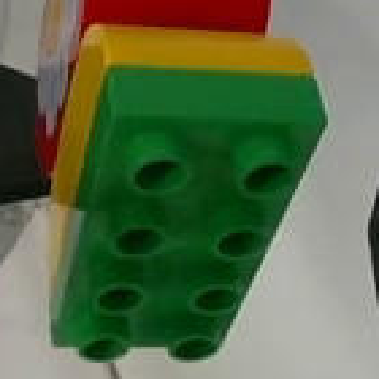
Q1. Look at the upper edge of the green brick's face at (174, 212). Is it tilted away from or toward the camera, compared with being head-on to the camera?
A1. toward the camera

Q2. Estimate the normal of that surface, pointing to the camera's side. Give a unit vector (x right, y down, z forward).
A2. (0.09, 0.74, -0.67)

